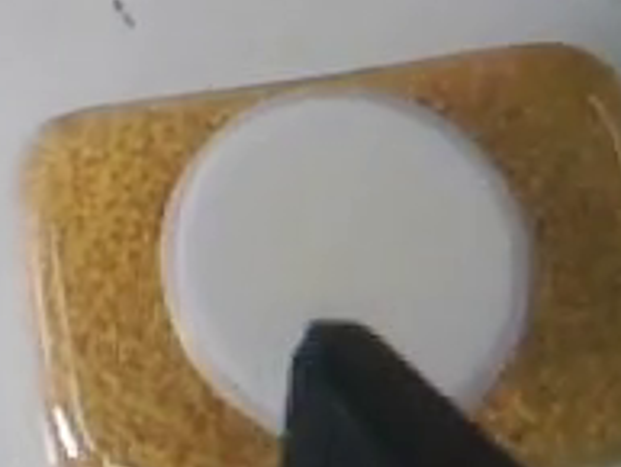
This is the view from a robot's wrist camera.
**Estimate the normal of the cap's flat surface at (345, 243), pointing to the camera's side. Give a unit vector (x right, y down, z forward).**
(0.03, -0.11, -0.99)

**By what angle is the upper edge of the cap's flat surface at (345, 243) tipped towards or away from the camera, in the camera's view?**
away from the camera by 6°

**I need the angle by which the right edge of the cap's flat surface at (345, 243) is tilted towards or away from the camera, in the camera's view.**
away from the camera by 3°

